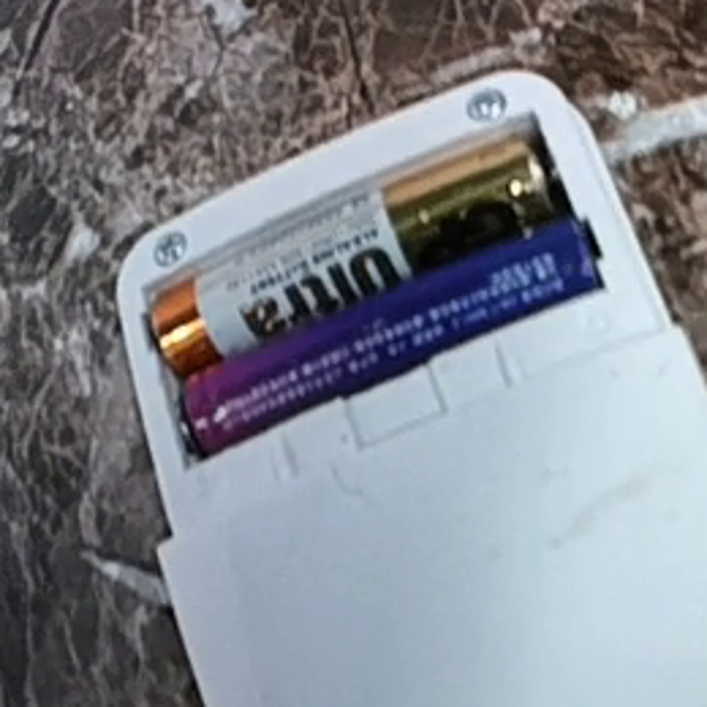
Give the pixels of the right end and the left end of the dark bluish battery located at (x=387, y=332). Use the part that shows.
(x=595, y=250) and (x=184, y=427)
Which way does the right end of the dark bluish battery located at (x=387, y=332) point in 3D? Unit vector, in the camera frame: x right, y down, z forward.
x=0.90, y=-0.38, z=-0.22
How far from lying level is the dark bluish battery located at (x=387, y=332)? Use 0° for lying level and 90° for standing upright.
0°.
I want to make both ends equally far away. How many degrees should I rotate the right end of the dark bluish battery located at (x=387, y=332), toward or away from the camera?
Turn it away from the camera by 11°.
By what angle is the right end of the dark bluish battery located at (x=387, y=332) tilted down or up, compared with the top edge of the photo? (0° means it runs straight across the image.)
Up by 23°.
